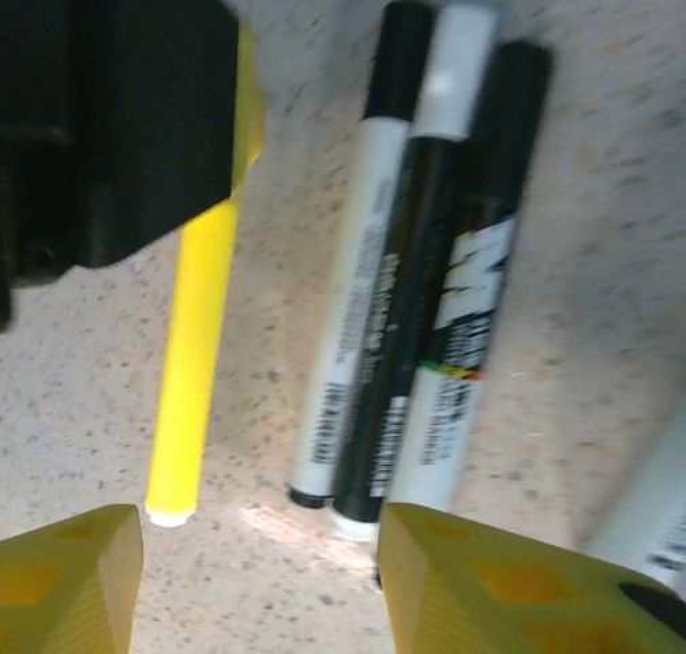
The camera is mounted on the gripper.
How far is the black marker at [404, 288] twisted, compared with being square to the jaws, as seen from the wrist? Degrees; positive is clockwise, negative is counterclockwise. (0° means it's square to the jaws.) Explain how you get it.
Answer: Ends: upper [469, 5]; lower [345, 537]
Axis, lower to upper (right, down, forward): x=0.21, y=-0.97, z=-0.12
Fingers: x=-0.15, y=-0.43, z=0.89
Result: 12
